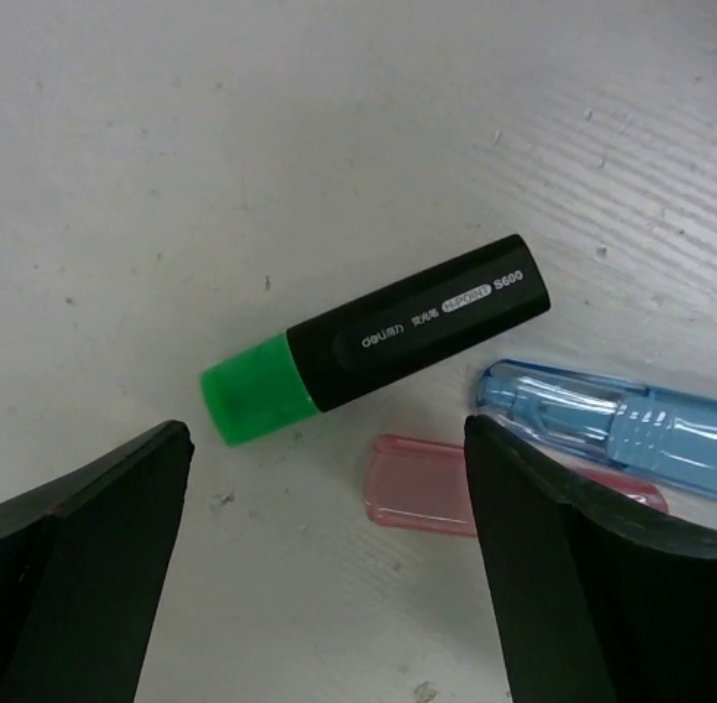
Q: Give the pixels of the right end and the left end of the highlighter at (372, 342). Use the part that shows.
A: (537, 268) and (210, 415)
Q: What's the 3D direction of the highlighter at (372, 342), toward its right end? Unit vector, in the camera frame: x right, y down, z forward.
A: x=0.91, y=-0.41, z=-0.07
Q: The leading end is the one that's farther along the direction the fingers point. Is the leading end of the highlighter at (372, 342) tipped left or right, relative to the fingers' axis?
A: right
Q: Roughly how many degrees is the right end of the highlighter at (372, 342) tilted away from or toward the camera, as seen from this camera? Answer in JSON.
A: {"direction": "toward", "degrees": 2}
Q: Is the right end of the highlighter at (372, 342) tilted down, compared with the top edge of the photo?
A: no
